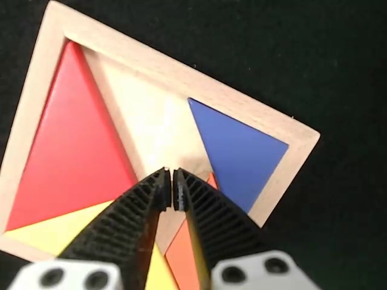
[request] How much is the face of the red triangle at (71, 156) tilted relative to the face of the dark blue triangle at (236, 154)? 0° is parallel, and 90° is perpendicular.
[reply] 2°
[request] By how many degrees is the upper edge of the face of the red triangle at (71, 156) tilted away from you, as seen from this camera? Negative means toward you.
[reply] -19
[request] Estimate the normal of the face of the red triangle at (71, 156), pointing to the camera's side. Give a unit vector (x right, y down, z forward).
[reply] x=0.02, y=0.27, z=-0.96
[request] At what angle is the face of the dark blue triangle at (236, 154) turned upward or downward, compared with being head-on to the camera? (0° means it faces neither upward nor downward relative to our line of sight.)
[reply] 18° down
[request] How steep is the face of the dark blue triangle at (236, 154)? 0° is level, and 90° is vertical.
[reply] 2°
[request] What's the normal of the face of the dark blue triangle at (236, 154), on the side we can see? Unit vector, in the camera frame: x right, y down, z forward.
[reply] x=-0.01, y=0.28, z=-0.96
